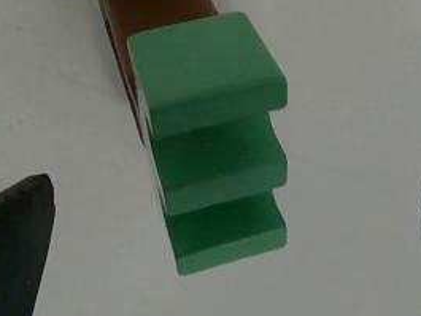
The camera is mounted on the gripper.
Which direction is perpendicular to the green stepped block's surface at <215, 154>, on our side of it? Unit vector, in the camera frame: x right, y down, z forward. [-0.07, -0.47, -0.88]
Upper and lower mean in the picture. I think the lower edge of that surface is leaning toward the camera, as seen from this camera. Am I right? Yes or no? Yes
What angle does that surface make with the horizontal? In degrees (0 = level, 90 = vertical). 71 deg
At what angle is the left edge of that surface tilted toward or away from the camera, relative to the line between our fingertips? Away by 1 deg
